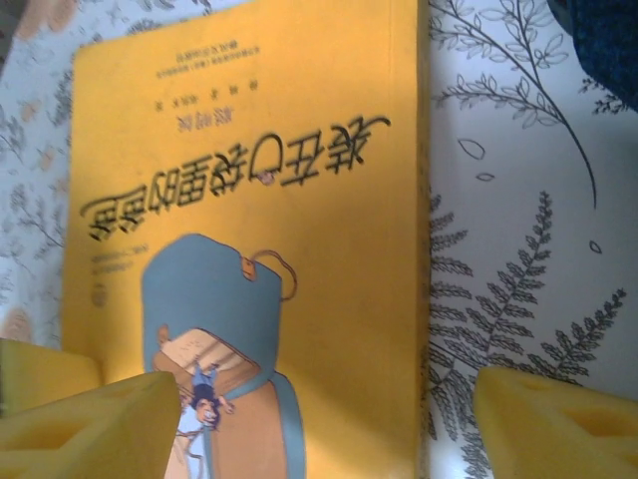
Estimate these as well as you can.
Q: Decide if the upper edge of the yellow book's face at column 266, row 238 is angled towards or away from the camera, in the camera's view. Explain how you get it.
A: Normal (right, down, forward): x=-0.46, y=-0.12, z=-0.88
Result: Away from the camera.
